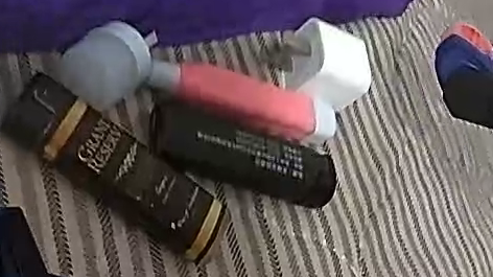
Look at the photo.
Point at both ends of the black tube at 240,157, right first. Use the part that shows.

335,190 and 144,123

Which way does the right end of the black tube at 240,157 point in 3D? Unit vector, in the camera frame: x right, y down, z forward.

(0.81, 0.28, 0.51)

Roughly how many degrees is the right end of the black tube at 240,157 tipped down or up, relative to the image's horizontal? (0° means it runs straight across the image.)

19° down

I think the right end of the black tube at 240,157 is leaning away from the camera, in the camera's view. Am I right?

Yes

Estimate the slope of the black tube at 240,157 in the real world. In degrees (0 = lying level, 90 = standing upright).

0°

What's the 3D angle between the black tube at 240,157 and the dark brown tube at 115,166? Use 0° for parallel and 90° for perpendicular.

20°

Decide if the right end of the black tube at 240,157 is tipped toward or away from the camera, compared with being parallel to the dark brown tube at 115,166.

Away

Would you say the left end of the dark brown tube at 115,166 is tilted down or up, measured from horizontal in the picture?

Up

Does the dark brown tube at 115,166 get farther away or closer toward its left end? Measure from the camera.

Closer

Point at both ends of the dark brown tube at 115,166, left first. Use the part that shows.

14,94 and 215,239

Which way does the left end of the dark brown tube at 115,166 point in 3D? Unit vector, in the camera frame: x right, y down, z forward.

(-0.77, -0.56, -0.31)

